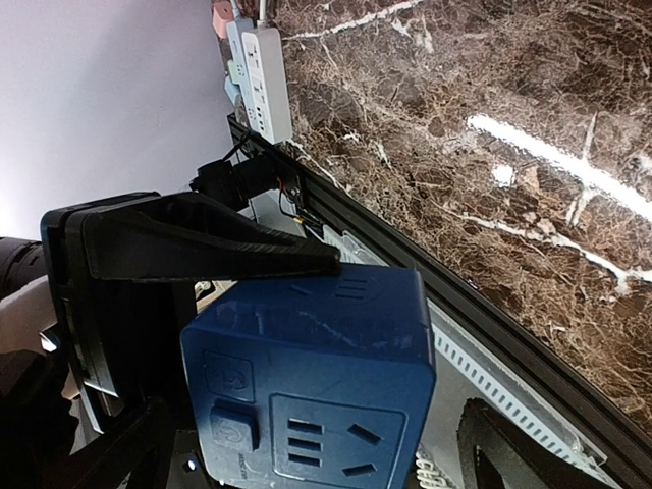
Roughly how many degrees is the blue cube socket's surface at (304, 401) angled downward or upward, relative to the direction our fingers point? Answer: 12 degrees up
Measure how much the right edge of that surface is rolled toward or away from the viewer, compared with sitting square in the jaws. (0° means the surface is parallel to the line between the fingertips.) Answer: 13 degrees toward
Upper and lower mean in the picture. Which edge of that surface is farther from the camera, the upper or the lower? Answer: lower
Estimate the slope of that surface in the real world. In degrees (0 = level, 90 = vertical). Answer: 52 degrees
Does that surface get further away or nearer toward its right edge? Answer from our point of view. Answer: nearer
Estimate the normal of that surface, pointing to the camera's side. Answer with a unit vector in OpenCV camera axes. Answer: x=-0.21, y=0.23, z=-0.95
